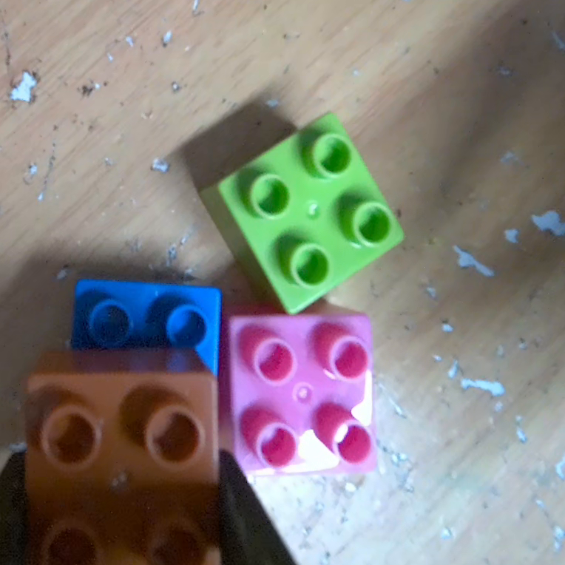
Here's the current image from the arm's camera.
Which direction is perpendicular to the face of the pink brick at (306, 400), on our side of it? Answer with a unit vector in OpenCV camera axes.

(0.37, 0.08, -0.93)

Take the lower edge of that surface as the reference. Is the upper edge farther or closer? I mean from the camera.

Closer

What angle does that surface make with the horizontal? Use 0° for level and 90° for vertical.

1 degree

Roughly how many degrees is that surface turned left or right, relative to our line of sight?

Right by 24 degrees

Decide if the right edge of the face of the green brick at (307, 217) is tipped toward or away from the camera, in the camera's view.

Away

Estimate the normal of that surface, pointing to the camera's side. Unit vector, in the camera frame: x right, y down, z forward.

(0.37, 0.09, -0.92)

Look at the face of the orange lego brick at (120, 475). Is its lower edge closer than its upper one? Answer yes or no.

No

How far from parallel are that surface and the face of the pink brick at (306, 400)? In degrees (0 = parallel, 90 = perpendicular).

2 degrees

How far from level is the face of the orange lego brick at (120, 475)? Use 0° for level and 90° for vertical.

2 degrees

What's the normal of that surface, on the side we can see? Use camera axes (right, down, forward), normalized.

(0.35, 0.10, -0.93)

